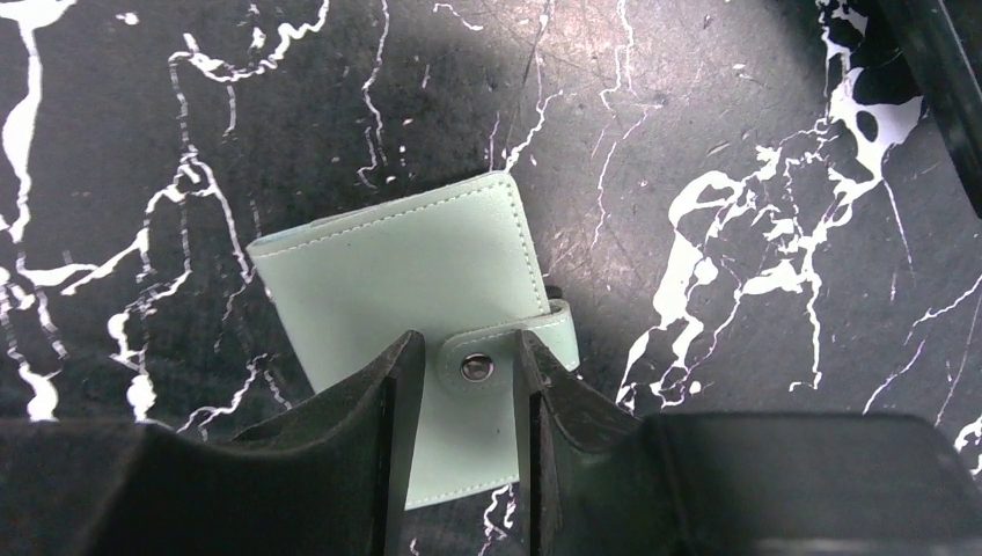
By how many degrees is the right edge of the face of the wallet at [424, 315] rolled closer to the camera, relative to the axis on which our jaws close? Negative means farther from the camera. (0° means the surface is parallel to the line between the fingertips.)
-3
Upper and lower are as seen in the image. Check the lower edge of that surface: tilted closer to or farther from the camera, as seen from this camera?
Farther.
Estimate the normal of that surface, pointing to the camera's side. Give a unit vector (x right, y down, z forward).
(0.07, 0.34, -0.94)
